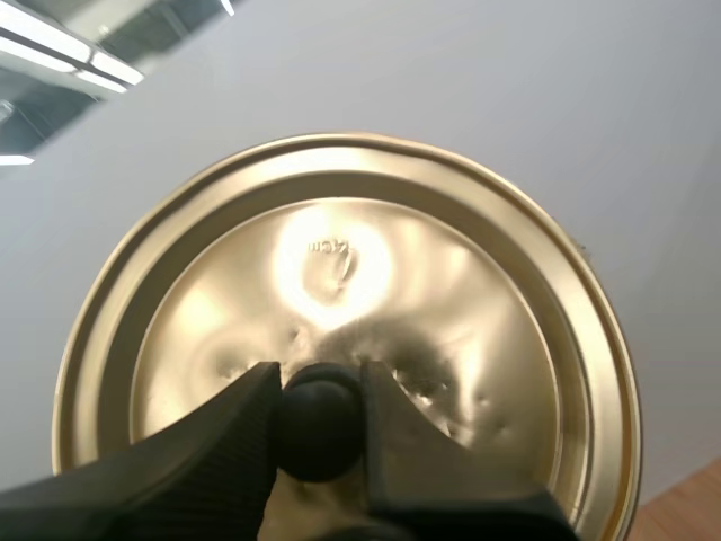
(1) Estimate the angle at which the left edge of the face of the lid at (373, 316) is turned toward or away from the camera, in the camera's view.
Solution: 3° away from the camera
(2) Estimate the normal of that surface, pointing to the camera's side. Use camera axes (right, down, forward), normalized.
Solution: (-0.08, -0.09, -0.99)
